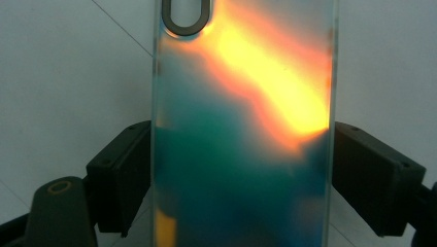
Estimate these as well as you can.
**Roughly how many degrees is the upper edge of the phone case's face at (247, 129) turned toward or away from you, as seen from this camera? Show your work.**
Normal (right, down, forward): [-0.02, 0.02, -1.00]
Result: 3 deg toward

